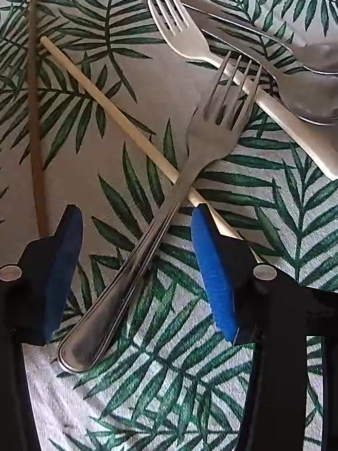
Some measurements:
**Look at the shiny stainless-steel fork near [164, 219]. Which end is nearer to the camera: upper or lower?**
The lower end

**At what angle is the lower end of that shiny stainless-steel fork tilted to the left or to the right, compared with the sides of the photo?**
30 degrees to the left

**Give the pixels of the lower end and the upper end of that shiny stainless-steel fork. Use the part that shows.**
[67, 370] and [248, 59]

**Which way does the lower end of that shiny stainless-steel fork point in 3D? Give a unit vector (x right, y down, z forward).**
(-0.48, 0.86, -0.16)

